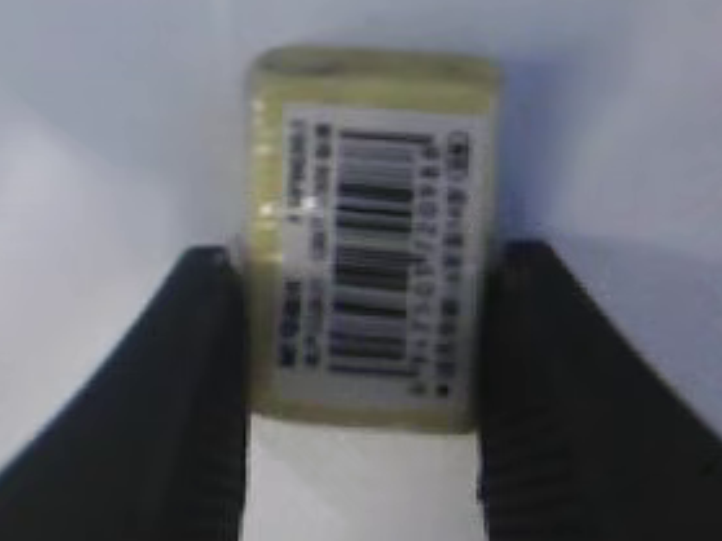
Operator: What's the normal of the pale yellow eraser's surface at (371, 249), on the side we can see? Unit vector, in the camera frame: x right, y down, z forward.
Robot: [-0.14, 0.37, -0.92]
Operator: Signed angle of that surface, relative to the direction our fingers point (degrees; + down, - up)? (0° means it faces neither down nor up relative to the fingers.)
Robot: -14
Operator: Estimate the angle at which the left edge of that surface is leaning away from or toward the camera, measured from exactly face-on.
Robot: 8 deg away
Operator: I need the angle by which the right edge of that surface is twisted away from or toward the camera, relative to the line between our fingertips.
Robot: 10 deg toward
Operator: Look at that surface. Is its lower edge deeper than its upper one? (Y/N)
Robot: Y
